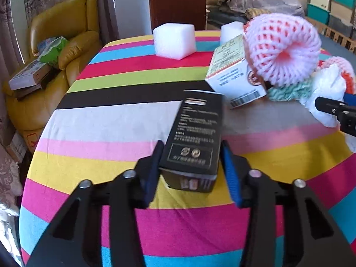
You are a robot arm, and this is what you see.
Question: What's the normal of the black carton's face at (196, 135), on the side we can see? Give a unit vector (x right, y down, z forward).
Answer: x=-0.06, y=-0.62, z=-0.78

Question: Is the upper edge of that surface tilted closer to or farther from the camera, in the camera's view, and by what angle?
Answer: 38° farther

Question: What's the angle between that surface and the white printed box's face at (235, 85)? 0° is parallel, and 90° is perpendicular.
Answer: 88°

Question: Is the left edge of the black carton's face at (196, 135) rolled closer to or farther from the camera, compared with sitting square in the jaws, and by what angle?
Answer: 1° farther

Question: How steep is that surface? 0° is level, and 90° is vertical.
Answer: 2°

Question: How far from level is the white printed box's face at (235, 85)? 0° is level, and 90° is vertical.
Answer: 90°

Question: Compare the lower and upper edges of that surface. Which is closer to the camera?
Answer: upper

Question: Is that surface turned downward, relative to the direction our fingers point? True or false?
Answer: true

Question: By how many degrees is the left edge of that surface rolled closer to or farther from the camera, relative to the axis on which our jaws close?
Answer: 17° farther

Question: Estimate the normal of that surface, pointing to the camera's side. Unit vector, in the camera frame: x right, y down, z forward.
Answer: x=-0.35, y=0.77, z=-0.54

